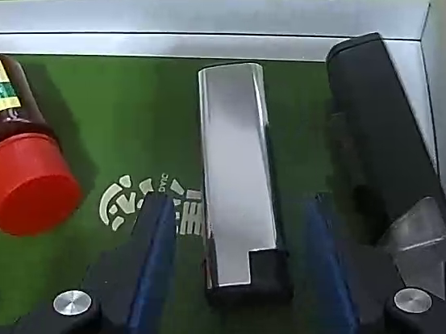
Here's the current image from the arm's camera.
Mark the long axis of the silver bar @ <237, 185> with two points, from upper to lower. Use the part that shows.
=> <228, 64> and <246, 305>
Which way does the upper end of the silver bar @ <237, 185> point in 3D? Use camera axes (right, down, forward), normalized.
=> x=-0.05, y=-0.88, z=0.48
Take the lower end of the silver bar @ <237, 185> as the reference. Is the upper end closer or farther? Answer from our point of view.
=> farther
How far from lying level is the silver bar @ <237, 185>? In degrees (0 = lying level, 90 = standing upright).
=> 1°
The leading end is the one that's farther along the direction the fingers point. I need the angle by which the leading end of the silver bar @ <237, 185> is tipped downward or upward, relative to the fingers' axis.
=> up by 37°
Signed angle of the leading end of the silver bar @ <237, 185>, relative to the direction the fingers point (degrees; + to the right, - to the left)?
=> -5
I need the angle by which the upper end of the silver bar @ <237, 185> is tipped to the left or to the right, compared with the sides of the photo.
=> left by 4°
